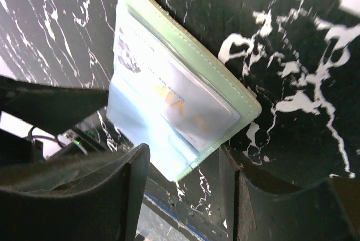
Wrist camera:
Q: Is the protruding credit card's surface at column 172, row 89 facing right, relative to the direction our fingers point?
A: no
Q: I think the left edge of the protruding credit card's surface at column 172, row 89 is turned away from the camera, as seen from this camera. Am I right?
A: yes
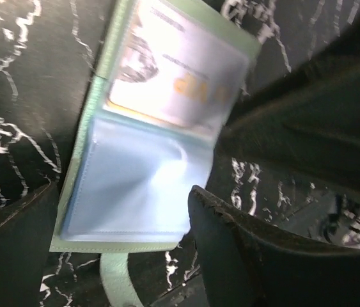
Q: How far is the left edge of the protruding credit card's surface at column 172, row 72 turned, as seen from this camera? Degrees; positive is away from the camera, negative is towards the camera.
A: -37
